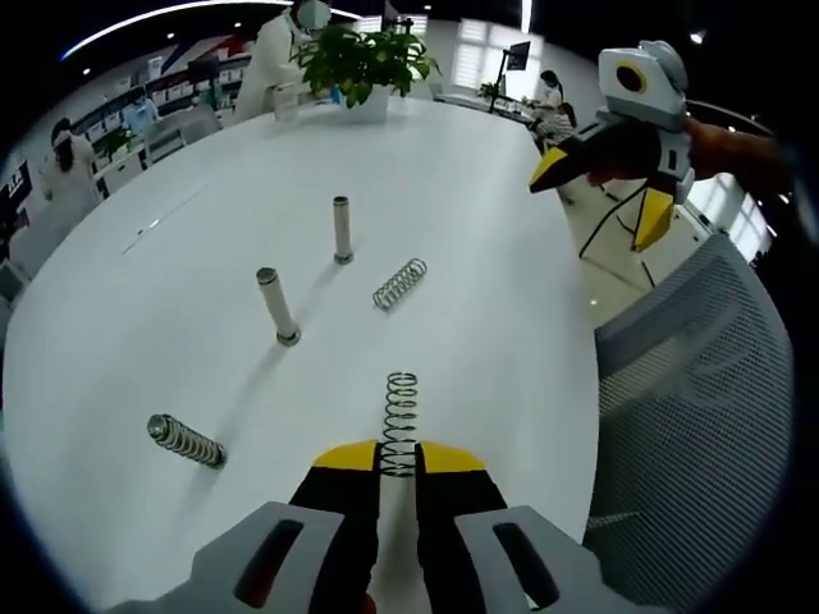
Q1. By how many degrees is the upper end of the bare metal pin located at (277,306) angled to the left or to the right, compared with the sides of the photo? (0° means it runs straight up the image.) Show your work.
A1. Ends: upper (264,267); lower (293,345)
Result: 20 degrees to the left

